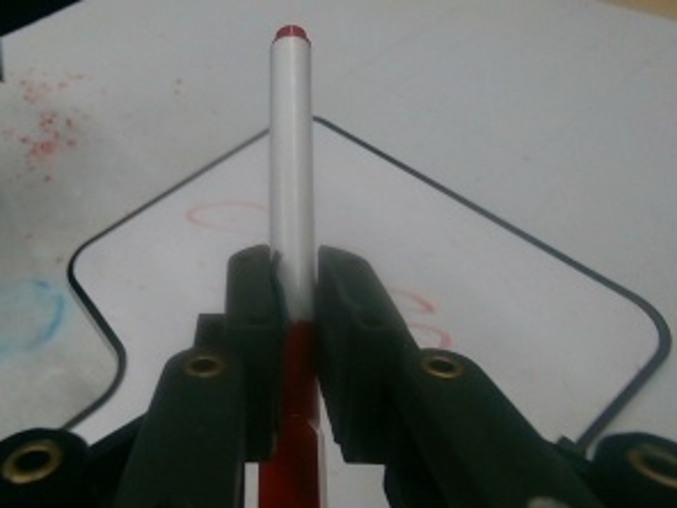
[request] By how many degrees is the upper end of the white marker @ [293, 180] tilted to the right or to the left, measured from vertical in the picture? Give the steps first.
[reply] Ends: upper [288, 26]; lower [296, 321]
Result: To the left by 2 degrees.
